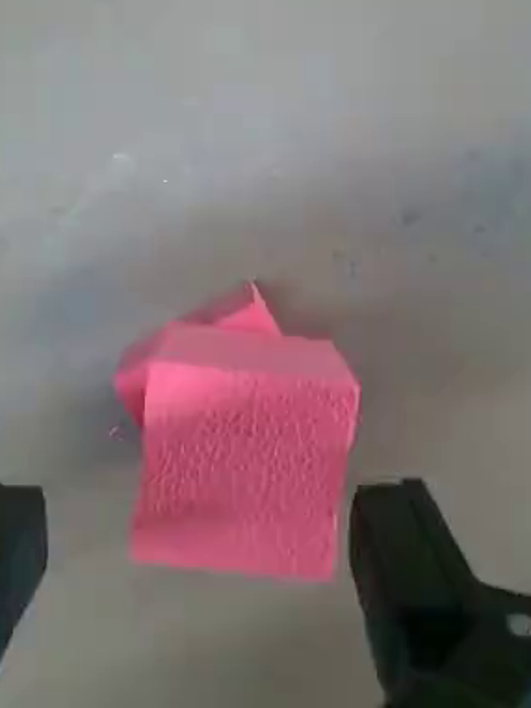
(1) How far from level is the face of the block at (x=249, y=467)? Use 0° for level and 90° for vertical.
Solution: 2 deg
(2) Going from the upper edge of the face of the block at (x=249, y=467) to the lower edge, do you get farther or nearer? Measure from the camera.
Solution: farther
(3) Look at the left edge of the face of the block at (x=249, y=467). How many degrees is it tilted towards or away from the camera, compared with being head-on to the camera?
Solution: towards by 3 deg
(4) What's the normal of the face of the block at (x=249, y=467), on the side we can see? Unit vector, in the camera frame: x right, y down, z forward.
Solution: (0.07, 0.19, -0.98)
